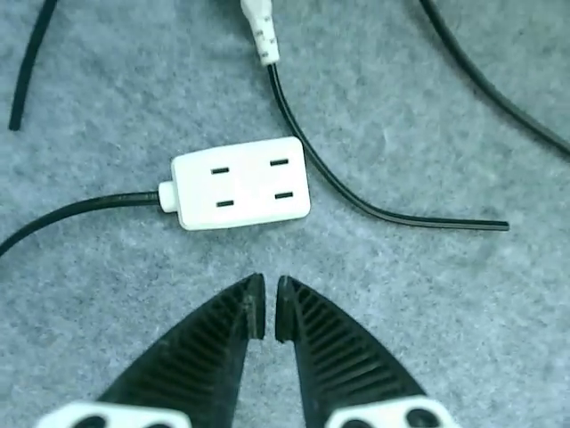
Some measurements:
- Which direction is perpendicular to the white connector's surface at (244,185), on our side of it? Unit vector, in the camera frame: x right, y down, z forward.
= x=-0.02, y=0.08, z=-1.00
